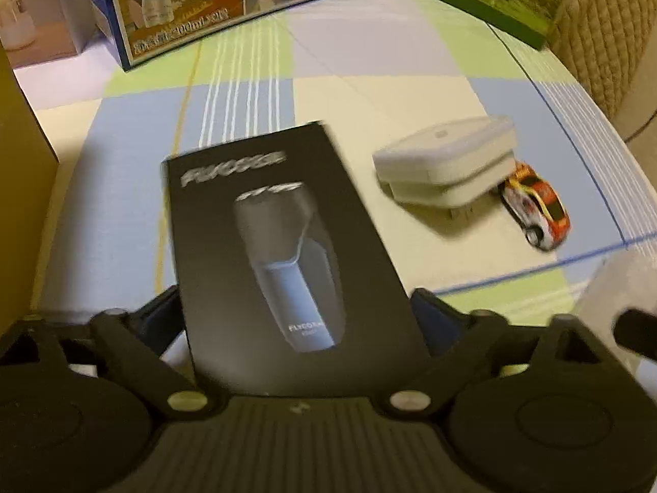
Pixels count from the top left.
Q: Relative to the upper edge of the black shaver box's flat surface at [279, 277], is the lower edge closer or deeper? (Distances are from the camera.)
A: closer
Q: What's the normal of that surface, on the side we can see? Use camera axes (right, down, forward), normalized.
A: [0.01, -0.45, -0.89]
